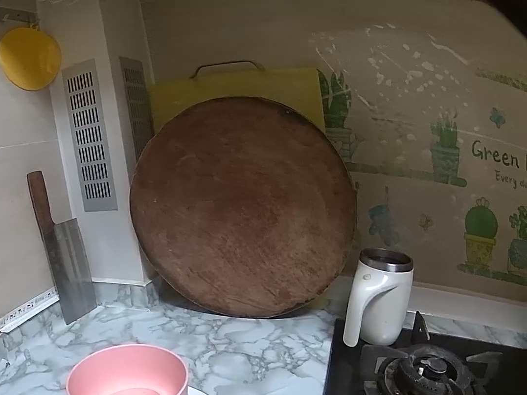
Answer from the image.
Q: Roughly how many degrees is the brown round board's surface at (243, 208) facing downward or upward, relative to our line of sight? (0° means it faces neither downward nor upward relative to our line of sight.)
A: 13 degrees down
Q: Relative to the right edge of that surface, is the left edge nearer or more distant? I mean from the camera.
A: More distant
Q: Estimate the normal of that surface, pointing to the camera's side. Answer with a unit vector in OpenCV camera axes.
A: [-0.10, 0.19, -0.98]
